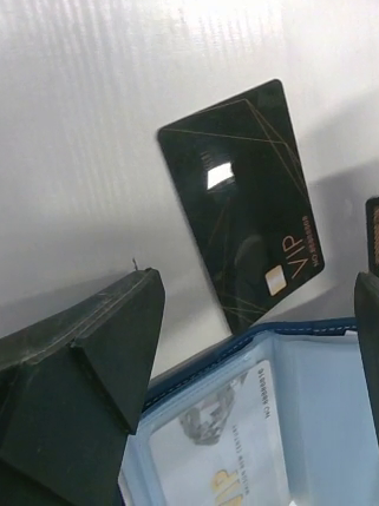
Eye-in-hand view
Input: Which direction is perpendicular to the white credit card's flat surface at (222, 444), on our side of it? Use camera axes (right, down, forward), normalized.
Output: (0.51, 0.26, -0.82)
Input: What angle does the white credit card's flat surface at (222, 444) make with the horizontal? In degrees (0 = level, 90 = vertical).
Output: 1°
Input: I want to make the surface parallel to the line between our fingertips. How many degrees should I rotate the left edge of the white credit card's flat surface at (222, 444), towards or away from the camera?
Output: Turn it 40° away from the camera
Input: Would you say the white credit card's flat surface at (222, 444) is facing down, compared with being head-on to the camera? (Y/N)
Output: Y
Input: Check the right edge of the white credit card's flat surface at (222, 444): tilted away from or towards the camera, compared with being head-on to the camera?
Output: Away
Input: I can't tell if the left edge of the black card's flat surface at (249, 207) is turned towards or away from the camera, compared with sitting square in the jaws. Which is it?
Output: Towards
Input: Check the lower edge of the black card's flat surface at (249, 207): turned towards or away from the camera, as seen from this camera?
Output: Away
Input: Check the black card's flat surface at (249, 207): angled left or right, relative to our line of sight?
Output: Right
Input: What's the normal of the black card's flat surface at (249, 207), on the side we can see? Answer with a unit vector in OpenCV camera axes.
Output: (0.49, 0.27, -0.83)
